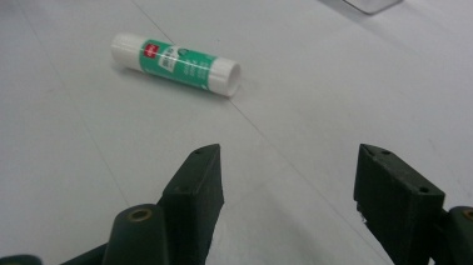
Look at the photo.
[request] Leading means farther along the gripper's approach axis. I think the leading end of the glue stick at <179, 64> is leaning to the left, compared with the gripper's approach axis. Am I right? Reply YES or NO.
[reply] YES
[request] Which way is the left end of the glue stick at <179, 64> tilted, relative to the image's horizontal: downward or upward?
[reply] Upward.
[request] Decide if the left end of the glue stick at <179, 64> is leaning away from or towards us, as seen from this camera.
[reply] Away from us.
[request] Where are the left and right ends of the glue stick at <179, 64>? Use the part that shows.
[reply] <111, 44> and <238, 82>
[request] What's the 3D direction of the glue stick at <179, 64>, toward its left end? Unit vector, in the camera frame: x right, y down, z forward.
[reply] x=-0.91, y=-0.31, z=0.29
